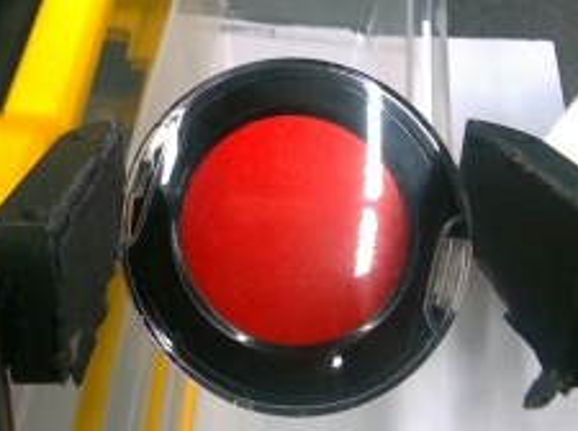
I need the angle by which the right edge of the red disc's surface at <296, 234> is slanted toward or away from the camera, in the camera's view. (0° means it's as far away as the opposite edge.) 3 deg away from the camera.
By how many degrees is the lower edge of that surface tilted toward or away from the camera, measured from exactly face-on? 3 deg away from the camera.
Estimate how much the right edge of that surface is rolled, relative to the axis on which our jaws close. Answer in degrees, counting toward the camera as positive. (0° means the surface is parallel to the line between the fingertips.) 2
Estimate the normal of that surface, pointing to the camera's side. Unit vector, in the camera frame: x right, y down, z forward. x=0.05, y=0.02, z=-1.00
